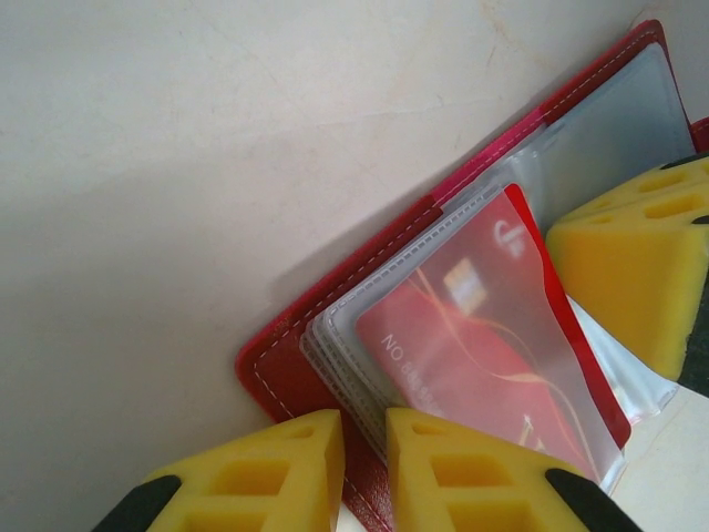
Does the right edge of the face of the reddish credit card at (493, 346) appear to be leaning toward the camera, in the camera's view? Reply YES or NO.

NO

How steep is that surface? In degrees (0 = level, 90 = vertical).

4 degrees.

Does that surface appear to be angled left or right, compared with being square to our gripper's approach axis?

Right.

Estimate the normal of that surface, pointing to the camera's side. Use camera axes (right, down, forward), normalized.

x=0.43, y=0.01, z=-0.90

